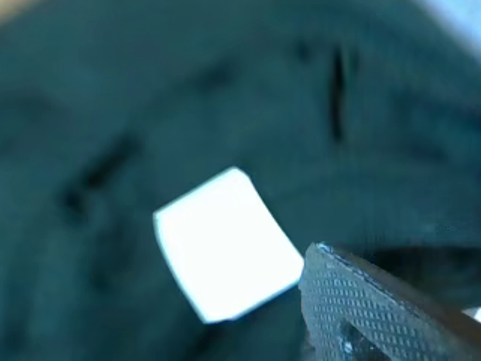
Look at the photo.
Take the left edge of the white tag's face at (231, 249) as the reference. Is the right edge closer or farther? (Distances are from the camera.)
closer
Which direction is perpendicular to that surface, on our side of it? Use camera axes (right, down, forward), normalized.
(-0.22, -0.23, -0.95)
